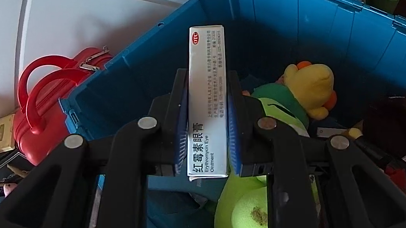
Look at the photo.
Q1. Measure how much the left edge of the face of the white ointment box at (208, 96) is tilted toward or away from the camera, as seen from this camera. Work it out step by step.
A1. Normal (right, down, forward): x=-0.12, y=-0.23, z=-0.97
Result: 6 degrees away from the camera

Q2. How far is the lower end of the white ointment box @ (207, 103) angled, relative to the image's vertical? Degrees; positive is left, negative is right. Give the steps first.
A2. Ends: lower (206, 180); upper (207, 25)
Result: 0

